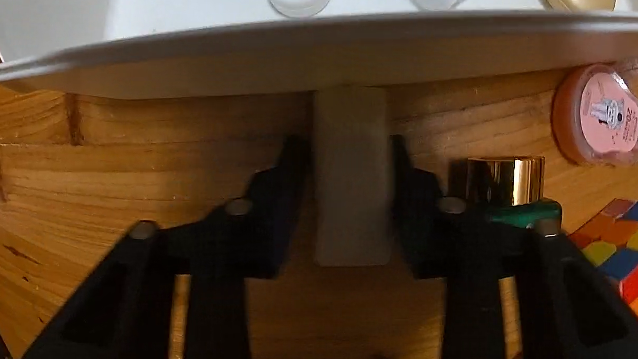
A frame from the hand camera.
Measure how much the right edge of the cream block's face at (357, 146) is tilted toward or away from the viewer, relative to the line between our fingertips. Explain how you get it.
Normal (right, down, forward): [-0.09, 0.03, -1.00]
Line between the fingertips: [1.00, 0.01, -0.06]
Result: toward by 2°

